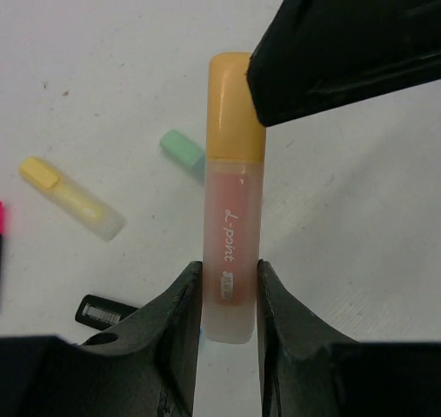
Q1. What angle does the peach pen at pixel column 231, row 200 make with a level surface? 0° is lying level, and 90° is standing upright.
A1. 30°

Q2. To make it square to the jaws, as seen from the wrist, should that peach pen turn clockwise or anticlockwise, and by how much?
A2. turn it anticlockwise by 1°

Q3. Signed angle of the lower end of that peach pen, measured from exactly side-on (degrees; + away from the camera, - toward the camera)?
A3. 9

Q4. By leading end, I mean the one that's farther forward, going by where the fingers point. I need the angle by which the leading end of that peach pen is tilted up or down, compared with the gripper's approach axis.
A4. up by 51°

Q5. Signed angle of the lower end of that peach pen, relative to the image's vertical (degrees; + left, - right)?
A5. 1

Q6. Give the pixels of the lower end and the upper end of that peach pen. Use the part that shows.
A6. column 230, row 343 and column 234, row 52

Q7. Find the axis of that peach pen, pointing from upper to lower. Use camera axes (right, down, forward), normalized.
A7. x=-0.01, y=0.99, z=0.15

